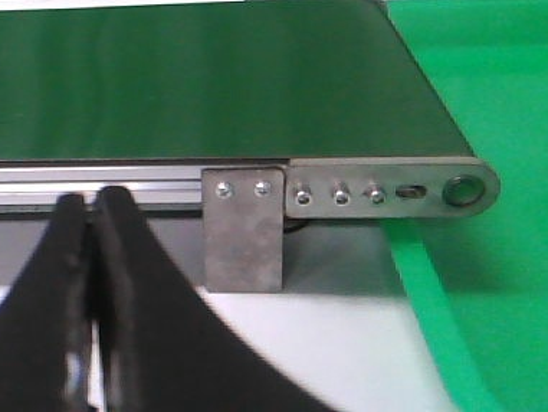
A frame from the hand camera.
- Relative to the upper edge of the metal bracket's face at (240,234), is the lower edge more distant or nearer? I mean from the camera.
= More distant.
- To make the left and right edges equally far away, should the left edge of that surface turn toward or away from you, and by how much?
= Turn it 5 degrees away from me.
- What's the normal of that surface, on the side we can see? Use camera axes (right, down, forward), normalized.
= [0.11, 0.66, -0.74]
